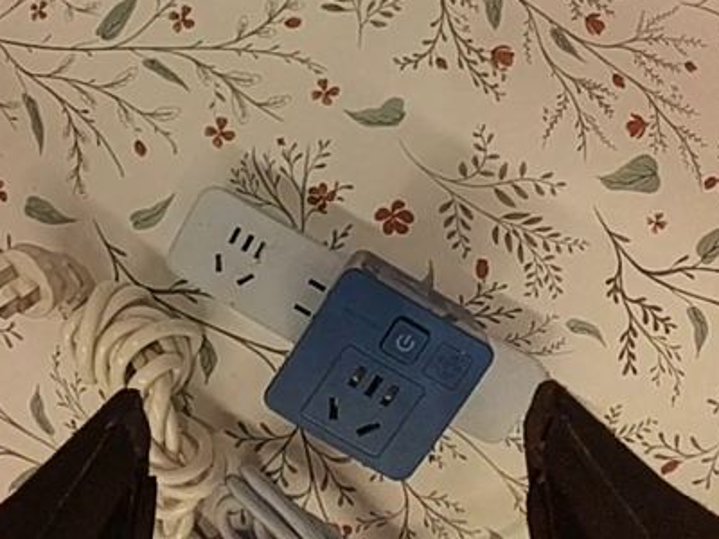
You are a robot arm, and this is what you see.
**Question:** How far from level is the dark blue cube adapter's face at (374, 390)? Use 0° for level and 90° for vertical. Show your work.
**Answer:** Normal (right, down, forward): (-0.06, 0.11, -0.99)
Up: (-0.02, 0.10, -0.99)
Result: 2 deg

